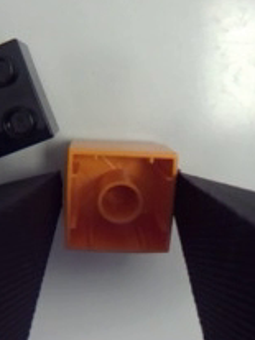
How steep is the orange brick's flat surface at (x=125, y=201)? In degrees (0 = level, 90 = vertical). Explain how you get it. Normal (right, down, forward): [0.02, 0.27, -0.96]
Up: [0.09, 0.22, -0.97]
Result: 5 deg
